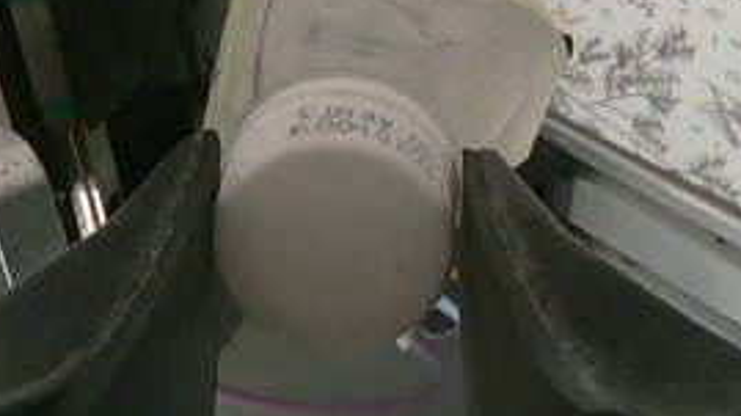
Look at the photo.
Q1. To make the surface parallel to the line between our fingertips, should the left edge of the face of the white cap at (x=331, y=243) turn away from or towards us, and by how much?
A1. turn it away from us by 2 degrees

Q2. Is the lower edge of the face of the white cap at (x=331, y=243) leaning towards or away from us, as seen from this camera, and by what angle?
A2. away from us by 25 degrees

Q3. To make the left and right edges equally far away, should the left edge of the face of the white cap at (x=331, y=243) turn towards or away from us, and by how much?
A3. 0 degrees

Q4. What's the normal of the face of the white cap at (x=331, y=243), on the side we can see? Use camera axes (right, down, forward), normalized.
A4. [0.04, 0.39, -0.92]

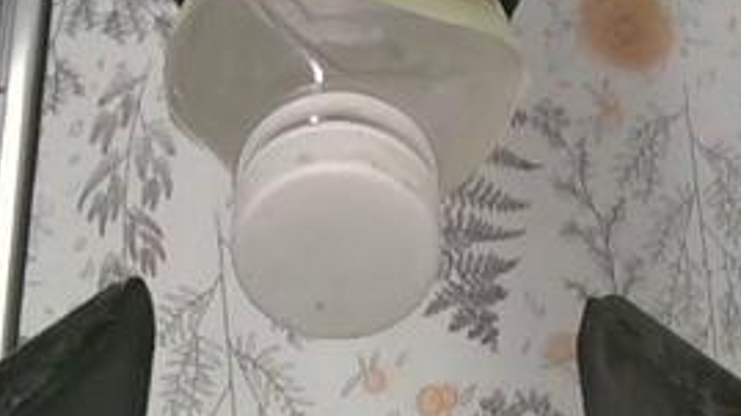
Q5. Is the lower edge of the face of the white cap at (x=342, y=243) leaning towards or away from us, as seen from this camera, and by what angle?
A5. away from us by 29 degrees

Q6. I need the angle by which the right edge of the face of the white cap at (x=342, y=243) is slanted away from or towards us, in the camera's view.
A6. 0 degrees

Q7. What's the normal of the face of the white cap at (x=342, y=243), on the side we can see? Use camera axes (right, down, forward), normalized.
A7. [0.02, 0.46, -0.89]

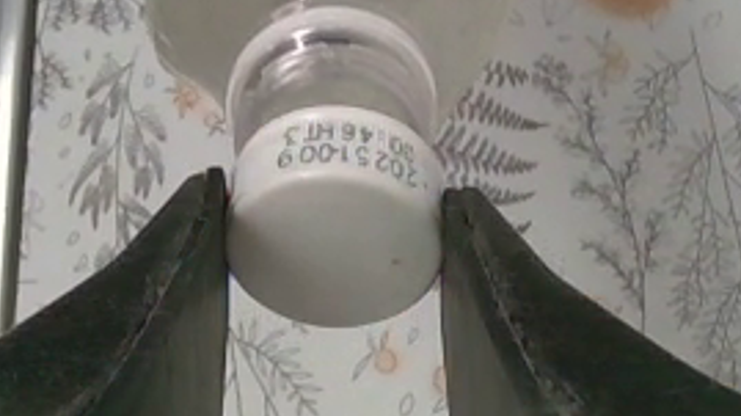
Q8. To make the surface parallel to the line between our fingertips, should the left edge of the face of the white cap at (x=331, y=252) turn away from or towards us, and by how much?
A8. turn it towards us by 1 degree

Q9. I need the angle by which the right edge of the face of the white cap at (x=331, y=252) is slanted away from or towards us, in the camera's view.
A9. towards us by 3 degrees

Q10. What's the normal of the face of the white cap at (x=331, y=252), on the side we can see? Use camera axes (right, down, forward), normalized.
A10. [-0.01, 0.63, -0.78]

